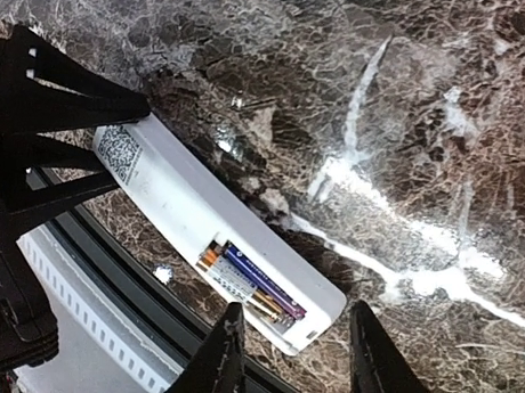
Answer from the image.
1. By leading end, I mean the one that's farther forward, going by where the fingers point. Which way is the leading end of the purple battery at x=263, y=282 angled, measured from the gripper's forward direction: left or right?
left
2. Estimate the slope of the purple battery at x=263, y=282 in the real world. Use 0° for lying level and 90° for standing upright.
1 degree
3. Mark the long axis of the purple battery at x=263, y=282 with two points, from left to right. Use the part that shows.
x=225, y=246 and x=303, y=316
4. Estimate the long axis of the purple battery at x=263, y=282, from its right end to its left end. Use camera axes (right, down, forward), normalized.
(-0.73, -0.67, 0.15)
